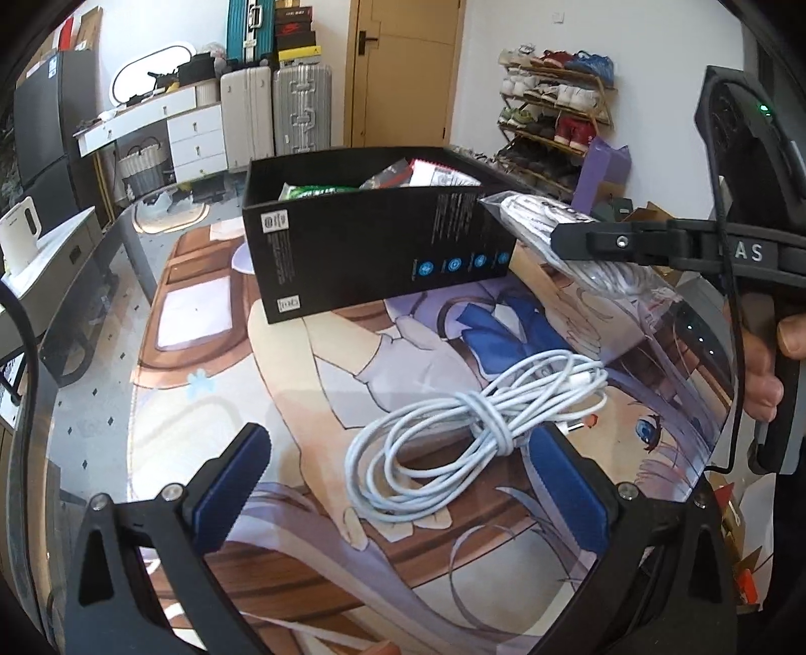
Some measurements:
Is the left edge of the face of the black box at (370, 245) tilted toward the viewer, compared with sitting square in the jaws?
yes
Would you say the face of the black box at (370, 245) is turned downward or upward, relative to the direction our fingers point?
downward
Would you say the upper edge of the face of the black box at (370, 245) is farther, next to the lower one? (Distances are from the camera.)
no
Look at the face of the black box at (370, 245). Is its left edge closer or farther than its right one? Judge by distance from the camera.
closer
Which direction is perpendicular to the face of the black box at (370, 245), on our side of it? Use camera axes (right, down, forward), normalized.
(0.40, 0.66, -0.64)
